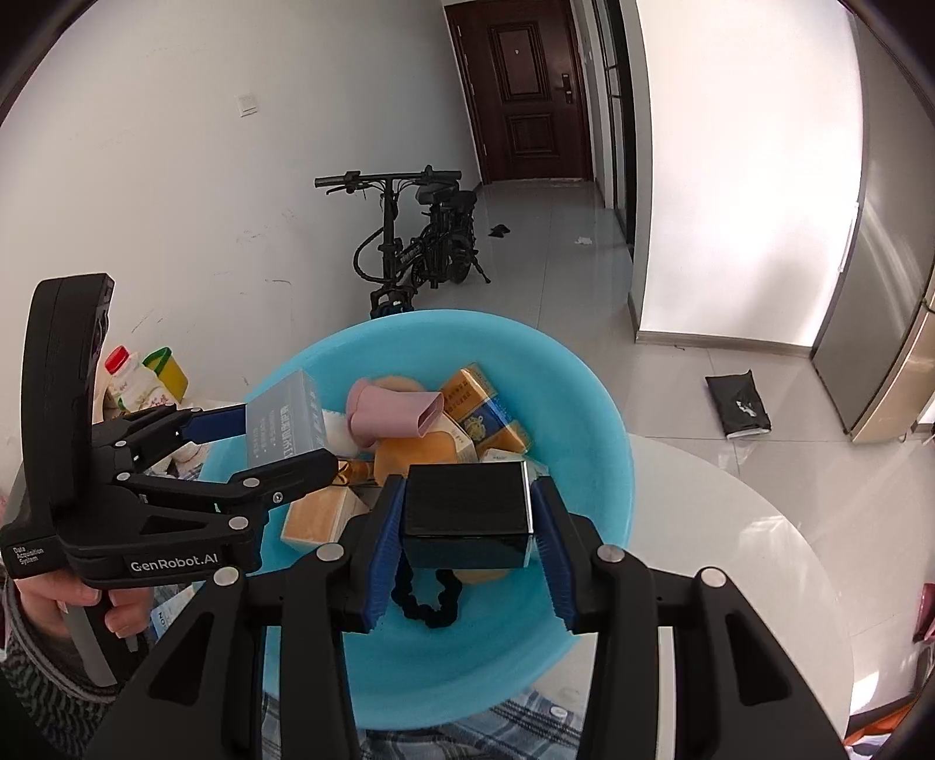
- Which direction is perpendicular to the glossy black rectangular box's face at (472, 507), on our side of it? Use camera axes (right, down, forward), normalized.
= [-0.05, -0.77, -0.64]
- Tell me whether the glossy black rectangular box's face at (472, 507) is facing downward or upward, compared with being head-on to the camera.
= up
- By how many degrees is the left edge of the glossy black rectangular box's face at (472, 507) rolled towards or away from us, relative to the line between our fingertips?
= away by 3°
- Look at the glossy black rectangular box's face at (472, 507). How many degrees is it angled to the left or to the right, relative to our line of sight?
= left by 2°
